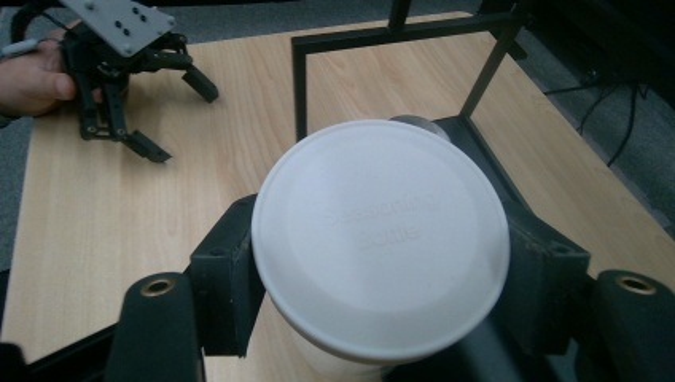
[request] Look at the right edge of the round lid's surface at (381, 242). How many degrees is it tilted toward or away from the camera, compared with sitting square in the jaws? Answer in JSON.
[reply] {"direction": "none", "degrees": 0}
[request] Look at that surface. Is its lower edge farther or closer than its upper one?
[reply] Closer
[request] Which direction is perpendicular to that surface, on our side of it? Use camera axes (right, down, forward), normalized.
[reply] (0.01, -0.47, -0.88)
